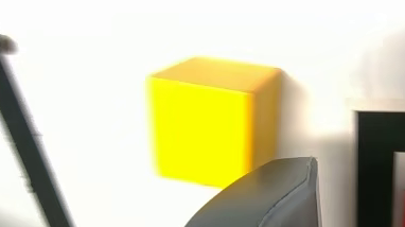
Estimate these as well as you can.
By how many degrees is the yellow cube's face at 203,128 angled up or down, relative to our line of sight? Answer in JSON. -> {"direction": "down", "degrees": 22}
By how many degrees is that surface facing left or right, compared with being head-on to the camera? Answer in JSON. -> {"direction": "left", "degrees": 25}
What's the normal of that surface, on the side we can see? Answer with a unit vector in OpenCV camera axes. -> (-0.41, 0.31, -0.86)
